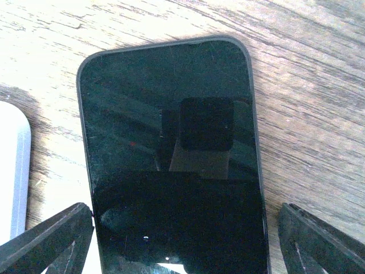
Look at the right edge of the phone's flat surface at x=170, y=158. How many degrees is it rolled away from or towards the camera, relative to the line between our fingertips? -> Towards by 4°.
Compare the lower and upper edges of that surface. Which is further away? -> Lower.
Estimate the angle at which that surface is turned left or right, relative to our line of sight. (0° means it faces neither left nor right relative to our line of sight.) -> Left by 8°.
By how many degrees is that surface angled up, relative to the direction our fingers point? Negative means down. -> 21
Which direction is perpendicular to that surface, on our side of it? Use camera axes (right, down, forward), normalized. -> [-0.07, 0.07, -0.99]
